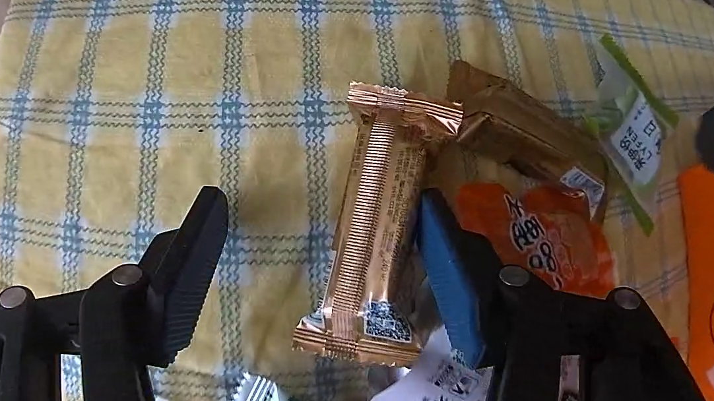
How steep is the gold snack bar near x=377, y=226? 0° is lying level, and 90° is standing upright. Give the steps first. Ends: upper x=402, y=89; lower x=346, y=360
Axis, lower to upper (right, down, forward): [0.20, -0.95, 0.25]
Up: [0.19, -0.12, -0.97]
Result: 5 degrees.
